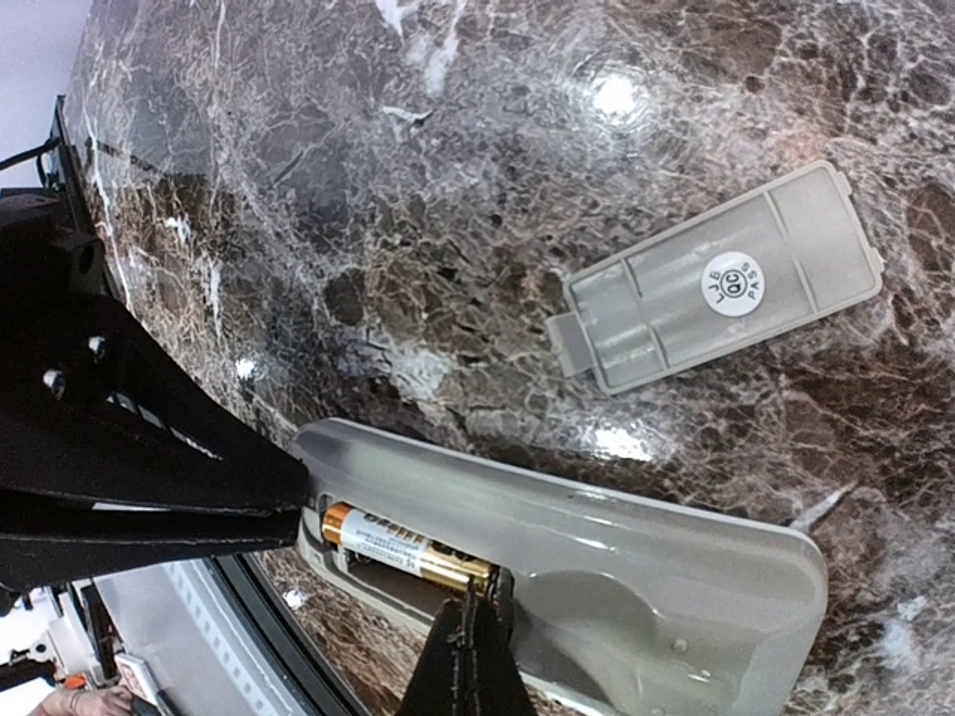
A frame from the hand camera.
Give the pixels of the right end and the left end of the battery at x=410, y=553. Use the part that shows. x=499, y=584 and x=323, y=518
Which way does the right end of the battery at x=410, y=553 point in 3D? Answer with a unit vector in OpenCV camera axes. (0.89, 0.14, -0.44)
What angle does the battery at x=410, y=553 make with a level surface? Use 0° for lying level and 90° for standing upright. 7°
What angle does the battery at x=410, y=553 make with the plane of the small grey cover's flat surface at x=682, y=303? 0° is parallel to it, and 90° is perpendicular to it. 6°
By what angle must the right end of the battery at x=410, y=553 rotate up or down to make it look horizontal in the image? turn it up by 21°
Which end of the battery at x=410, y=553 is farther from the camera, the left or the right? the left end
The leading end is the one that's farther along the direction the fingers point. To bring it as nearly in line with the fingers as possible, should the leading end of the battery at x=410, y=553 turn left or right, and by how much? turn it right by 62°
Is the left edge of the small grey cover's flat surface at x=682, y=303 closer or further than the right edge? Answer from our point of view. further
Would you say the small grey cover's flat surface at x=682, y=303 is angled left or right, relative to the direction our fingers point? left
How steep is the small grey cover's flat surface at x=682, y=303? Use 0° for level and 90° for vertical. 1°
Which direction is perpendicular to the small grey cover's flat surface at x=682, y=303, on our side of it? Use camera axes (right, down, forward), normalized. (-0.55, 0.13, -0.83)
